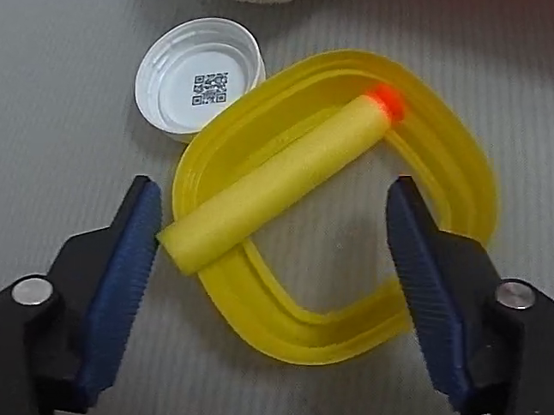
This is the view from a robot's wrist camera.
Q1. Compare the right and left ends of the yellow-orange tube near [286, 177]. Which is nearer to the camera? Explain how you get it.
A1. Ends: left [171, 258]; right [398, 93]
Axis, right to left (right, down, forward): [-0.79, 0.59, -0.18]
Result: Left

